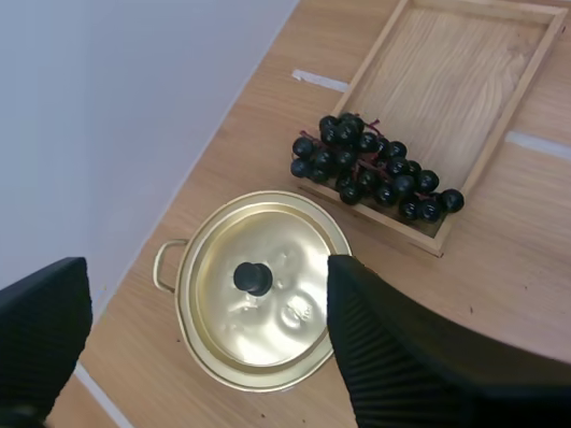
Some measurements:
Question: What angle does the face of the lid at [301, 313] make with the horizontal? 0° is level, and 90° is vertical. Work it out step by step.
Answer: Normal (right, down, forward): (-0.31, -0.26, -0.91)
Up: (-0.31, -0.26, -0.91)
Result: 0 degrees

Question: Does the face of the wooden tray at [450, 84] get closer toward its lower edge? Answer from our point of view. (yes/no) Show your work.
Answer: Normal (right, down, forward): (-0.32, -0.27, -0.91)
Result: Yes

